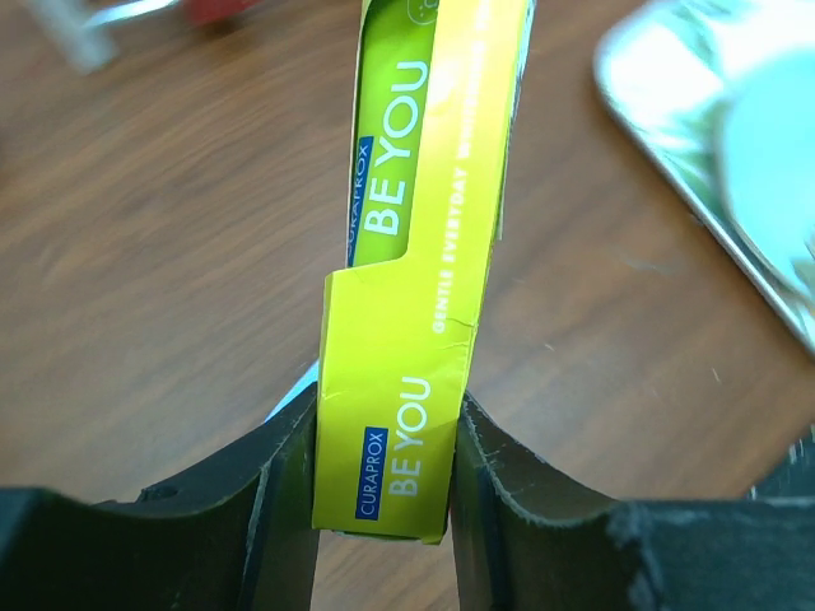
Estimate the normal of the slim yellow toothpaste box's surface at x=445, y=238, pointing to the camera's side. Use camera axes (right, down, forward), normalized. x=-0.05, y=0.15, z=-0.99
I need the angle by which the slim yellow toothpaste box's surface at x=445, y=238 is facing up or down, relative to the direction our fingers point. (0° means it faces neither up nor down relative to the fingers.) 39 deg up.
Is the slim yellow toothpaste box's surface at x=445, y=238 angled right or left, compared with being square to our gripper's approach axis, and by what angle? 4 deg left.
